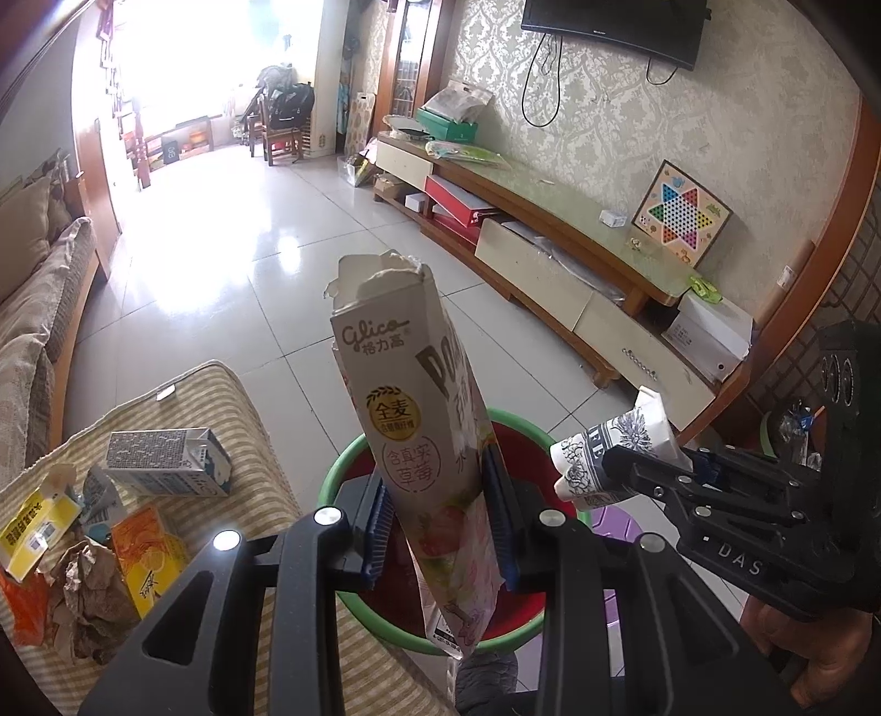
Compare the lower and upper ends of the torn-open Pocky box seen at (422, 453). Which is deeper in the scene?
The lower end.
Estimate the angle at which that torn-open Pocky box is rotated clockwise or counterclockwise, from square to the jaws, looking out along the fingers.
9° counterclockwise.
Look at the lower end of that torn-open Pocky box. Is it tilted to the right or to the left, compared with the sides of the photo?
To the right.
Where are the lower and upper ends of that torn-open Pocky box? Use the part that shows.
(467, 654) and (385, 247)
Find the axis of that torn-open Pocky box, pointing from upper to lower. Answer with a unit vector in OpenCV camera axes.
(0.14, 0.95, 0.28)
